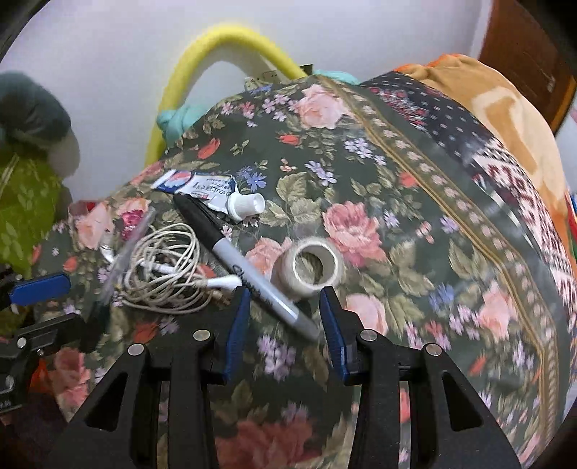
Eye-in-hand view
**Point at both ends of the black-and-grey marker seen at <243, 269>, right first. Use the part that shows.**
<317, 338> and <174, 195>

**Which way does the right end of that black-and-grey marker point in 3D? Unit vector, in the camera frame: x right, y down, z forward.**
x=0.73, y=0.68, z=-0.11

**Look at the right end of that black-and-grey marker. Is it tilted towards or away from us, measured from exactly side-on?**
Towards us.

